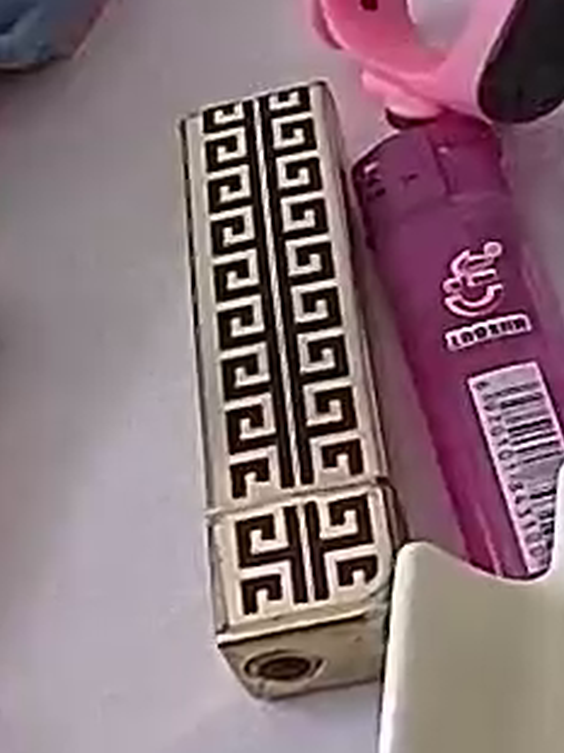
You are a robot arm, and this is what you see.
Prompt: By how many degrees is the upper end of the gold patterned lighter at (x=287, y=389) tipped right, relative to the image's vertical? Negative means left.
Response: -6

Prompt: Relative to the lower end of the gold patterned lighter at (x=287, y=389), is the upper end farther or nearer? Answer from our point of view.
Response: farther

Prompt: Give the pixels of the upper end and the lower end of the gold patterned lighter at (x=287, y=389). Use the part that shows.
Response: (x=259, y=85) and (x=319, y=692)

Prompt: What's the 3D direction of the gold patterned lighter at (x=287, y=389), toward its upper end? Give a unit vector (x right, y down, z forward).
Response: x=-0.08, y=-0.80, z=0.59

